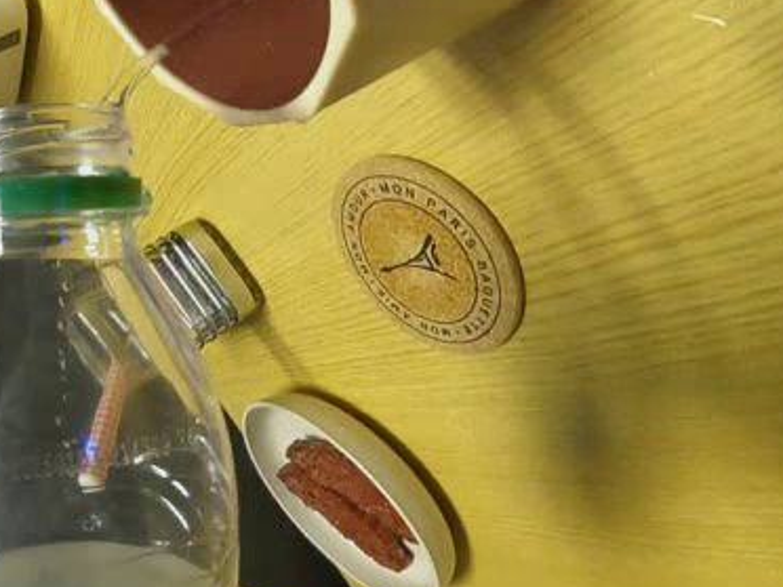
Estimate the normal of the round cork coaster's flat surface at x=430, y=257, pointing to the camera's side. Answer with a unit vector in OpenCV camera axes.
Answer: [-0.63, 0.55, -0.55]
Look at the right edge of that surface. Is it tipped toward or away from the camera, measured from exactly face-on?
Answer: Toward the camera
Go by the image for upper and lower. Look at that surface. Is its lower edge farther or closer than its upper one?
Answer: Farther
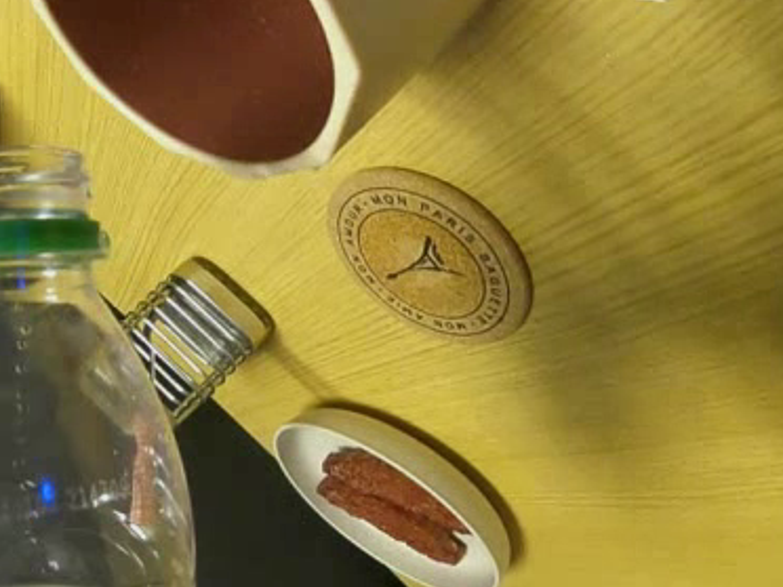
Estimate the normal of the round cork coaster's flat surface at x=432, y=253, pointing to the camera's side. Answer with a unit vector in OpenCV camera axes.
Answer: [-0.50, 0.67, -0.55]
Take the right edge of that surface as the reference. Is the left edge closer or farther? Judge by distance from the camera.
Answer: Farther
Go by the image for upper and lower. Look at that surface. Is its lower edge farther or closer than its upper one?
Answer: Farther
